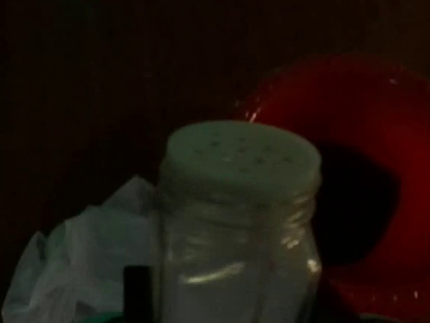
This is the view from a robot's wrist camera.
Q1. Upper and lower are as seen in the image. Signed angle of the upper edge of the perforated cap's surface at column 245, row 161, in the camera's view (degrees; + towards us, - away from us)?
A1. -63

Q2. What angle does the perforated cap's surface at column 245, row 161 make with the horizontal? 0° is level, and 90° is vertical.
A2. 39 degrees.

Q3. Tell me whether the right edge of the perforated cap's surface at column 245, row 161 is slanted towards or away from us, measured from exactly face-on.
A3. Away.

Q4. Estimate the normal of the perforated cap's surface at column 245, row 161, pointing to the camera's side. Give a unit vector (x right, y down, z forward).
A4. [0.12, -0.88, -0.45]

